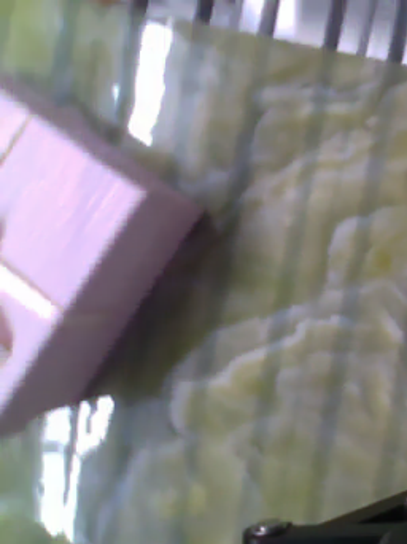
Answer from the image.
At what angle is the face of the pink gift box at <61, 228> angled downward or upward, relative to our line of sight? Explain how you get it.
Normal (right, down, forward): x=-0.40, y=-0.04, z=-0.92
Result: 6 degrees upward

